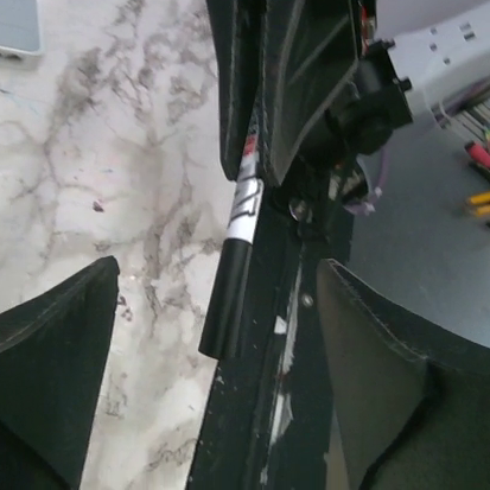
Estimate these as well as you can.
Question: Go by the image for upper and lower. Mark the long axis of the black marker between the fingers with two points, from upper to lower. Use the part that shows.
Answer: (259, 112) and (219, 359)

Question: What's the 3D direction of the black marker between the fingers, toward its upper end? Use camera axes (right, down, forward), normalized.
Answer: (0.15, -0.95, 0.26)

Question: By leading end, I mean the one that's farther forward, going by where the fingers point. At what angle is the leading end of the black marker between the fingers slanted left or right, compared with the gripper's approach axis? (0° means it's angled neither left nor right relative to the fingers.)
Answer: right by 10 degrees

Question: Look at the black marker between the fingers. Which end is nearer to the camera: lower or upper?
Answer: lower

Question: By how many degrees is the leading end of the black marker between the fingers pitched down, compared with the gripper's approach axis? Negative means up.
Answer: -21

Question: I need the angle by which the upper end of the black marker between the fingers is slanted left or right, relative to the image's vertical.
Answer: right by 9 degrees

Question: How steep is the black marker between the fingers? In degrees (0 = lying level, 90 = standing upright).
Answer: 12 degrees

